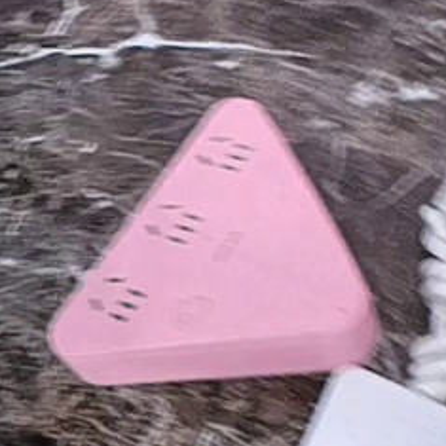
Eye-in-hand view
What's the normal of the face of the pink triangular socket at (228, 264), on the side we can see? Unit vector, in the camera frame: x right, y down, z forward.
[-0.34, -0.59, -0.74]
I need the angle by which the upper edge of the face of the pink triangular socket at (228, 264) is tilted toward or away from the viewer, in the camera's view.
35° away
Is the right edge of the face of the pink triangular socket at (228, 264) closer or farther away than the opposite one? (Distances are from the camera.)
closer
